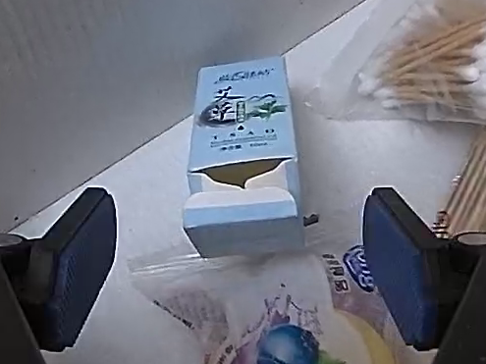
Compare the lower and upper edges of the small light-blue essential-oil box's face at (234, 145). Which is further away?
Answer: upper
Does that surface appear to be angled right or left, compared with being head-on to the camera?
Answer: left
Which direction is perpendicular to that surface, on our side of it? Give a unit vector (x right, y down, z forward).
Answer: x=-0.17, y=-0.83, z=-0.54
